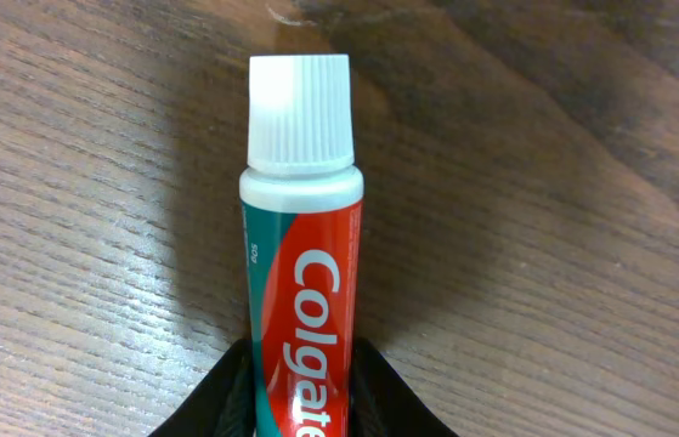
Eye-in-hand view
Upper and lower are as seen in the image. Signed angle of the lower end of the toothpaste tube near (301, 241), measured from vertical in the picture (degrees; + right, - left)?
-1
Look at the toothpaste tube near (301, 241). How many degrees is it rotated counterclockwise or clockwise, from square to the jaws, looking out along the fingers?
0 degrees
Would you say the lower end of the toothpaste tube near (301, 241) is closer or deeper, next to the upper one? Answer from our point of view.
deeper
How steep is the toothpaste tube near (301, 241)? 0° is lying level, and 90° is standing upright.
3 degrees
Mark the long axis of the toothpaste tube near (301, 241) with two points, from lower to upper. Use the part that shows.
(299, 436) and (303, 55)
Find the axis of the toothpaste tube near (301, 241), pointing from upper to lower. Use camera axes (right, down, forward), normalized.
(-0.04, 0.96, 0.27)
